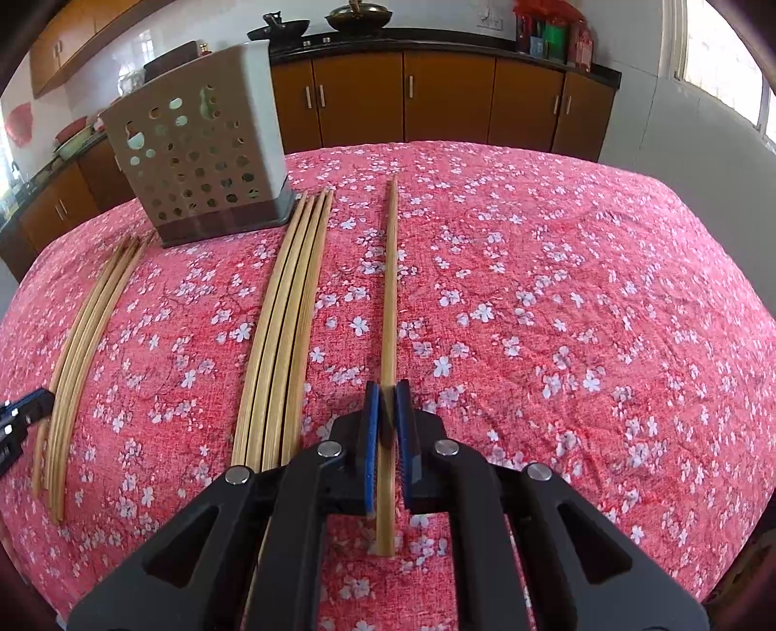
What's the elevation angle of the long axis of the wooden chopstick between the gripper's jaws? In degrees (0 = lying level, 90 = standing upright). 0 degrees
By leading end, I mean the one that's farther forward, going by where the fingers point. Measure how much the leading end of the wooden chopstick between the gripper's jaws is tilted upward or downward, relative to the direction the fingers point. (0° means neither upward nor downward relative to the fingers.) upward by 37 degrees
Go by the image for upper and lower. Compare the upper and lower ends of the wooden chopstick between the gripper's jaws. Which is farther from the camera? the upper end
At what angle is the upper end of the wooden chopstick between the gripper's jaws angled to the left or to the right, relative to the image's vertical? to the right by 2 degrees
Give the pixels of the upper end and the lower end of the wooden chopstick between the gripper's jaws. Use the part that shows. (393, 176) and (383, 556)
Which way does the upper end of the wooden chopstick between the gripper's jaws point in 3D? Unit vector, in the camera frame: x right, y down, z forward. x=0.02, y=-0.79, z=0.61
